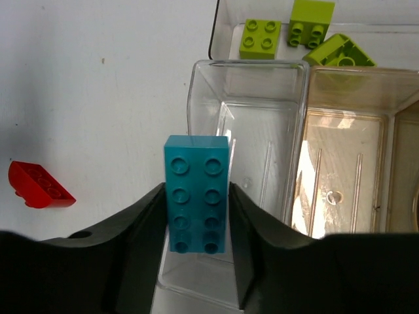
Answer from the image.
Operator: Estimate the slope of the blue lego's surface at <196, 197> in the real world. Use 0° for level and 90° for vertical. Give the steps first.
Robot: Normal (right, down, forward): x=-0.01, y=0.31, z=-0.95
Up: x=-0.21, y=-0.16, z=-0.96
Result: 30°
